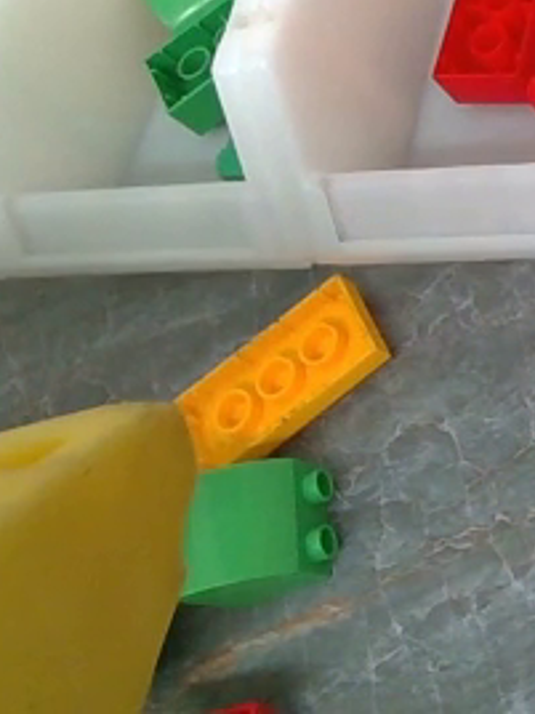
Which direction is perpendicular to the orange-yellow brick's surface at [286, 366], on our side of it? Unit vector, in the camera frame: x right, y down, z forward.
(-0.58, -0.22, -0.79)
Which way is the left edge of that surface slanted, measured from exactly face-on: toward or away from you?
Away from me
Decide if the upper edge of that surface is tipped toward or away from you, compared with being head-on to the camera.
Away from me
